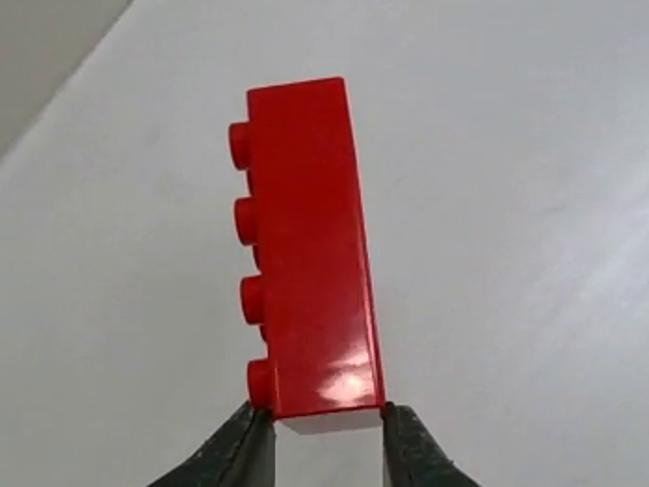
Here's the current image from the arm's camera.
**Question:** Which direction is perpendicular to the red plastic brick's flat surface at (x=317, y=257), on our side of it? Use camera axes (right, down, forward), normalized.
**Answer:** (-0.20, -0.33, -0.92)

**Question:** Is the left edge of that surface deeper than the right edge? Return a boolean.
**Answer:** True

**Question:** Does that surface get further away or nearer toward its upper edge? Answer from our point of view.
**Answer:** Further away

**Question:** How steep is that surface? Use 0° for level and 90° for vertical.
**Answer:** 5°

